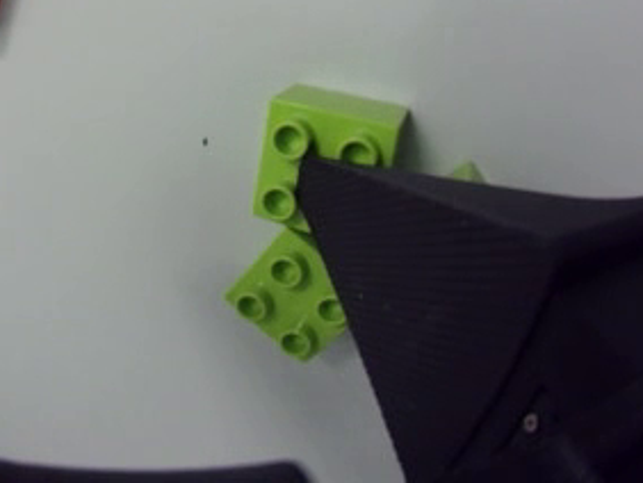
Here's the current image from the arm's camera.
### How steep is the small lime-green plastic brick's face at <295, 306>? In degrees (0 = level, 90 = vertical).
2 degrees

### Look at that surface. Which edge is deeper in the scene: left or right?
the left edge

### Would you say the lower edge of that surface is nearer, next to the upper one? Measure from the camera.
no

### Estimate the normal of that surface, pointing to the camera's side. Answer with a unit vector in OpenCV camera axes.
(-0.28, 0.40, -0.87)

